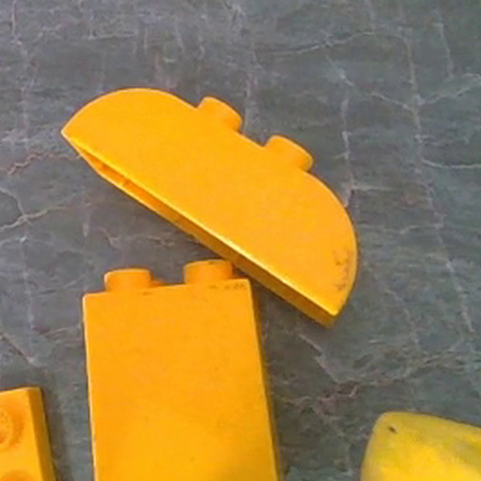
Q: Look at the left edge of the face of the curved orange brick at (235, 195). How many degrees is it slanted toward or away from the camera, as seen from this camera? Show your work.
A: Normal (right, down, forward): x=-0.07, y=-0.20, z=-0.98
Result: 5° away from the camera
